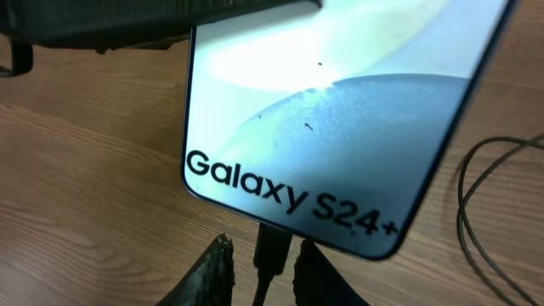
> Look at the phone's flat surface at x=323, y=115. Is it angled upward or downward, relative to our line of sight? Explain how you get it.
Normal (right, down, forward): x=-0.29, y=0.32, z=-0.90
Result: downward
